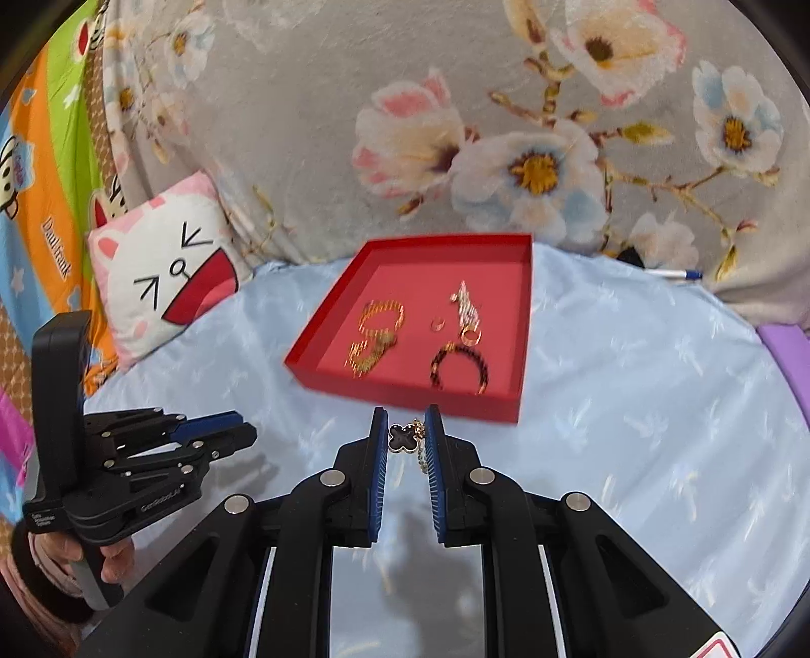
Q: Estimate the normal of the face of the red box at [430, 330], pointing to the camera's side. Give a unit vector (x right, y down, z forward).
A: x=-0.26, y=-0.68, z=-0.68
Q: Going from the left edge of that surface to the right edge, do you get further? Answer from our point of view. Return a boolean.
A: false
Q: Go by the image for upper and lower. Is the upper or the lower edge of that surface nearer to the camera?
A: lower
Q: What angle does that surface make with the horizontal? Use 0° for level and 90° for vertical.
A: 8°
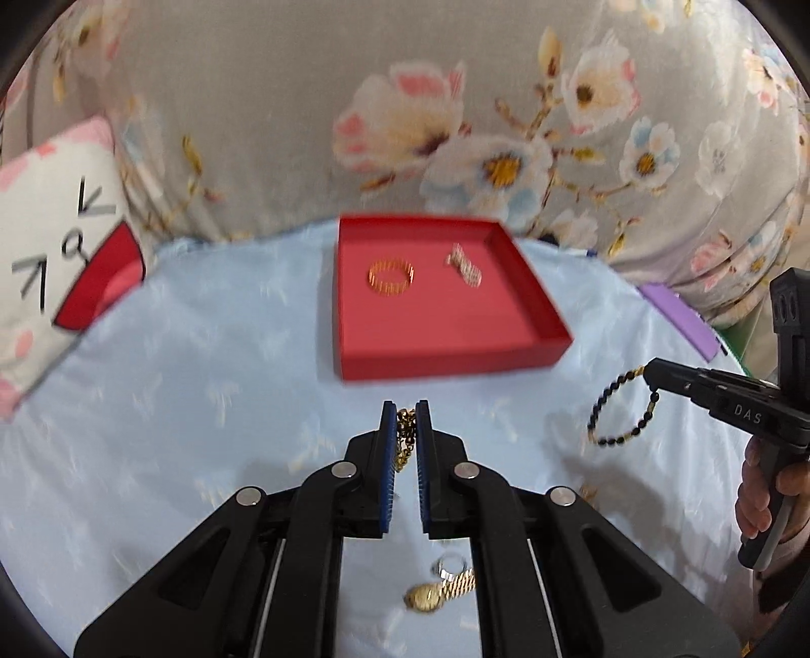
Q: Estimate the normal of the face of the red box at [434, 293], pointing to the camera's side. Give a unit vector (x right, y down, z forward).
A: x=0.12, y=-0.64, z=-0.76
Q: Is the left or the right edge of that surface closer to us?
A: left
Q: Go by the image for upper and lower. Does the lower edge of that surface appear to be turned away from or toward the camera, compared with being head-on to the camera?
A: toward
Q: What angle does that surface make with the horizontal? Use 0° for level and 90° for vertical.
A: 9°
